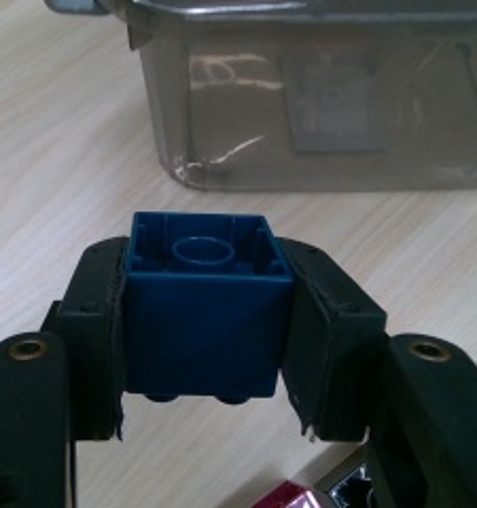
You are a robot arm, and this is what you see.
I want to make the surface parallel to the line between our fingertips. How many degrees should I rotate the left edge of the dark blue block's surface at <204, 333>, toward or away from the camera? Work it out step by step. Normal (right, down, forward): [0.16, 0.30, -0.94]
Line between the fingertips: [0.99, 0.00, 0.17]
Result: 0°
